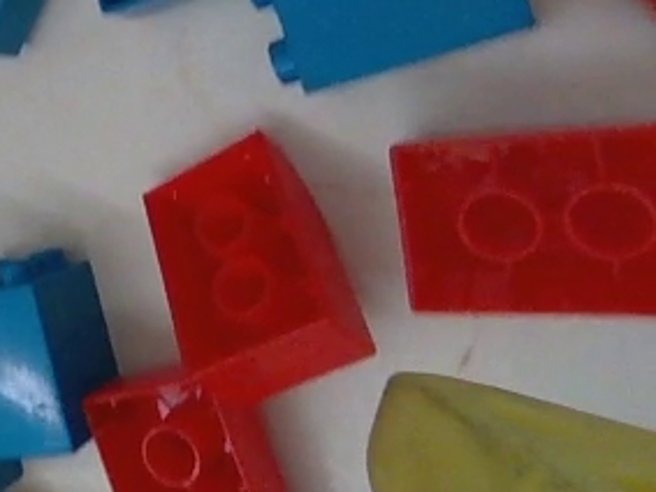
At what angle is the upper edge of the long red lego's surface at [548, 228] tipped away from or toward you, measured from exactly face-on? 5° toward
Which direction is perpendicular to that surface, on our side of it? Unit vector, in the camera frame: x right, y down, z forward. [-0.22, 0.11, -0.97]
